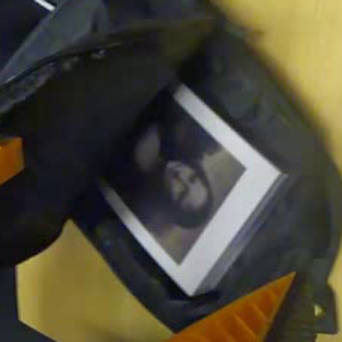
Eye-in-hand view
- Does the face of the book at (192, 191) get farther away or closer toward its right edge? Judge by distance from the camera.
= closer
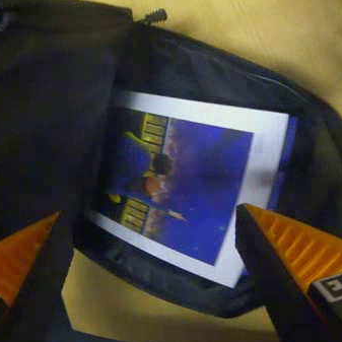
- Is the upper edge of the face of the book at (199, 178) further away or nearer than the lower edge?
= nearer
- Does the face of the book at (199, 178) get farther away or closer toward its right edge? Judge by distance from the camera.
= closer
